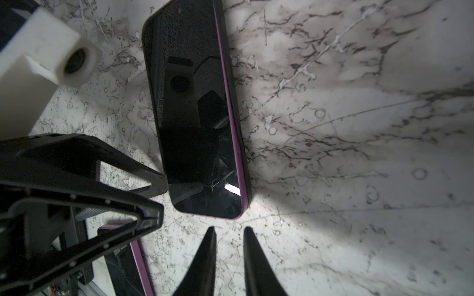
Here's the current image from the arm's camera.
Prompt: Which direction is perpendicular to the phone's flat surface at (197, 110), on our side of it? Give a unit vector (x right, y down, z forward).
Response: [-0.41, 0.17, -0.90]

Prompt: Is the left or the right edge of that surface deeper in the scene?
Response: The left edge.

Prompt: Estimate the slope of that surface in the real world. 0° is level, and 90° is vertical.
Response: 1°.

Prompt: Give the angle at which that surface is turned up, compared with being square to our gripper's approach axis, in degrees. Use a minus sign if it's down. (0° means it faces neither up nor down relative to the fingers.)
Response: 18

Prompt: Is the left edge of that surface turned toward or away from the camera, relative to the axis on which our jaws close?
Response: Away from the camera.

